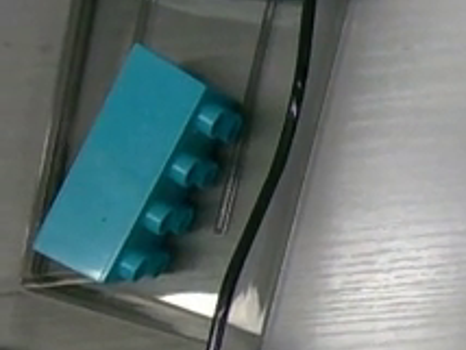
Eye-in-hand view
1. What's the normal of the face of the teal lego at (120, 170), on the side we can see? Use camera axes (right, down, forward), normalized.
x=-0.25, y=-0.06, z=-0.97
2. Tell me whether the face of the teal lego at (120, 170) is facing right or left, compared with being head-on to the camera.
Left.
